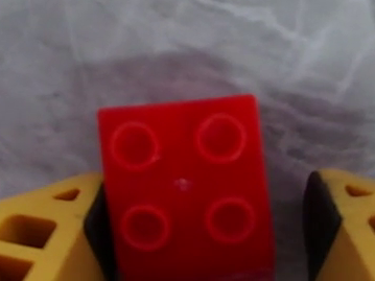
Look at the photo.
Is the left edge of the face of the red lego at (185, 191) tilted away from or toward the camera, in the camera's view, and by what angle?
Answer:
Away by 5 degrees.
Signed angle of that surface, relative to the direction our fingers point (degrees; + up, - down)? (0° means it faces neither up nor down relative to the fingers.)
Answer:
45
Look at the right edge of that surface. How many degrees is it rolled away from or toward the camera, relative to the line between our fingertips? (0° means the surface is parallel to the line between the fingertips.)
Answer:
Toward by 2 degrees.
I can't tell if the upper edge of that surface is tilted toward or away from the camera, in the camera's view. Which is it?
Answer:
Toward.
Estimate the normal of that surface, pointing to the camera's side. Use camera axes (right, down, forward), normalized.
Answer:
x=-0.08, y=0.07, z=-0.99
